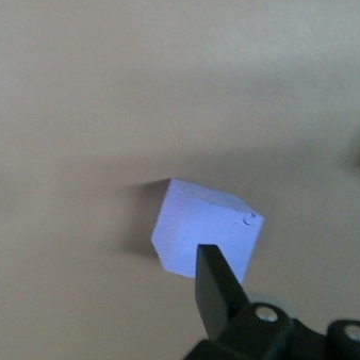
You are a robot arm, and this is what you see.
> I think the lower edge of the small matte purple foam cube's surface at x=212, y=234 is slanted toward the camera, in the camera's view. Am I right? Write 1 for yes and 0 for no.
0
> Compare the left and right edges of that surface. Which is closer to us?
Left.
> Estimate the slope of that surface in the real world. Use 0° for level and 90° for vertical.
1 deg.
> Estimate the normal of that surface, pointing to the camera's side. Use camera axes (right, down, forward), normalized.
[0.24, 0.23, -0.94]
